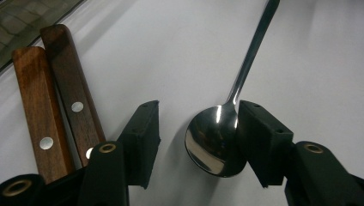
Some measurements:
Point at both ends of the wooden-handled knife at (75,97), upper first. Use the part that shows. (52,24) and (96,161)
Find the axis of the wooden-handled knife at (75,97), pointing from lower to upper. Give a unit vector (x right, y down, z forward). x=-0.44, y=-0.85, z=0.28
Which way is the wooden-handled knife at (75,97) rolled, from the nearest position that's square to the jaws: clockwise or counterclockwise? CCW
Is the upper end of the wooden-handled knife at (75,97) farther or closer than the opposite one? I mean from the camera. Farther
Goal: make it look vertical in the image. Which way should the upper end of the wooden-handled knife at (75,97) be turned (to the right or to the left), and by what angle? Turn it 18° right
